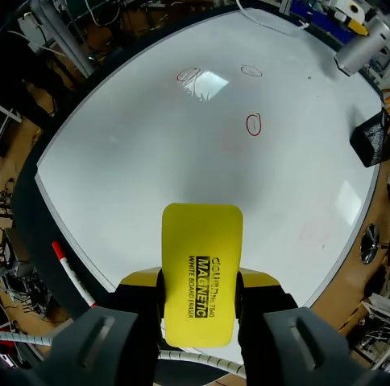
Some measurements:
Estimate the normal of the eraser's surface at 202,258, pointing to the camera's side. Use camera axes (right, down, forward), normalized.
[0.01, -0.25, -0.97]

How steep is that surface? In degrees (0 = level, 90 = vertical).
8 deg

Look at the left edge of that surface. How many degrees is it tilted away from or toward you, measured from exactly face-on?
3 deg toward me

